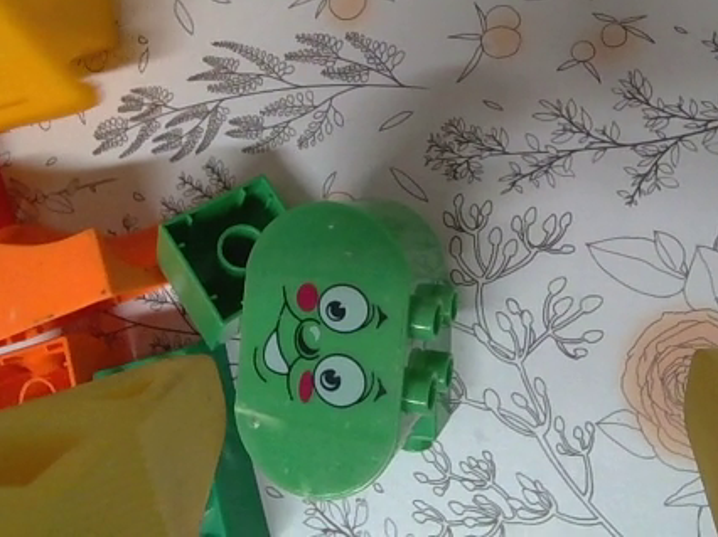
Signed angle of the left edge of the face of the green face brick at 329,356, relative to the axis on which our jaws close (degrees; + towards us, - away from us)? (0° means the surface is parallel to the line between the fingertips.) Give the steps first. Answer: Normal (right, down, forward): [-0.35, 0.14, -0.93]
Line between the fingertips: [0.99, 0.00, -0.13]
Result: -13
